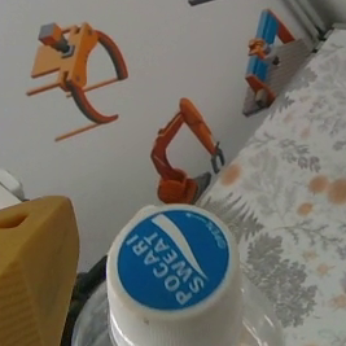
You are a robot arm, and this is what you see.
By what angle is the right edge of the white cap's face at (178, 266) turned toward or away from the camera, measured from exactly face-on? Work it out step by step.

Normal (right, down, forward): (-0.07, -0.63, -0.77)
Result: 5° toward the camera

